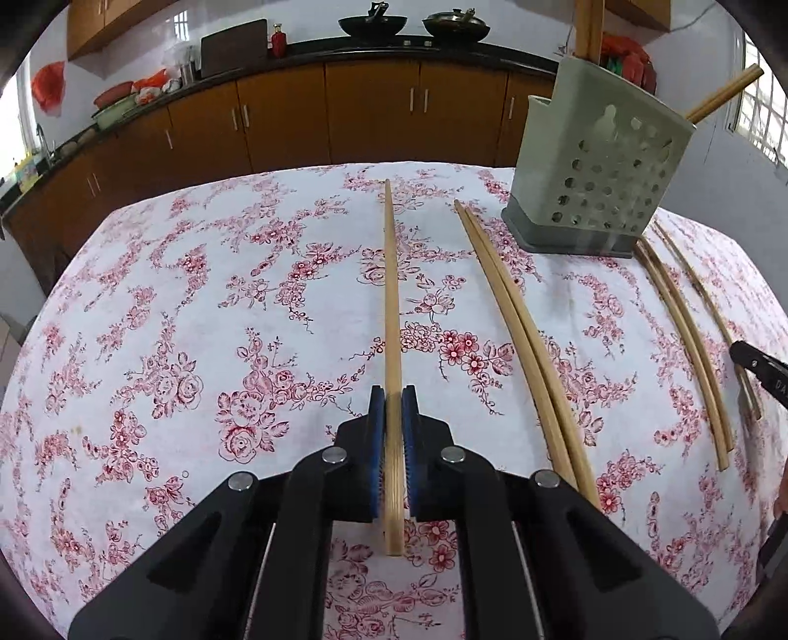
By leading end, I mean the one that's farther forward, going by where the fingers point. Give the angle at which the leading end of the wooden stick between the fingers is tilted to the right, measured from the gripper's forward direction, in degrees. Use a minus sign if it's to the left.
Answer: -1
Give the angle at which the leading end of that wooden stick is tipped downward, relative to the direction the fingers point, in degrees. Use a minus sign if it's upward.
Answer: -36
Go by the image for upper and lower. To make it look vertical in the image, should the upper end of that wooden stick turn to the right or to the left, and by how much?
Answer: Turn it right by 1°
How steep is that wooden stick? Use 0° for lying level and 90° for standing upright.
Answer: 0°
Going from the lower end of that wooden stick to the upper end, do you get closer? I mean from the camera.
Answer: No
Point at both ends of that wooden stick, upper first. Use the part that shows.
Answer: (389, 179) and (396, 555)
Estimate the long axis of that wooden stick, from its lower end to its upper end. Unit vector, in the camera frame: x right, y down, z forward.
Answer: (-0.02, -0.78, 0.63)
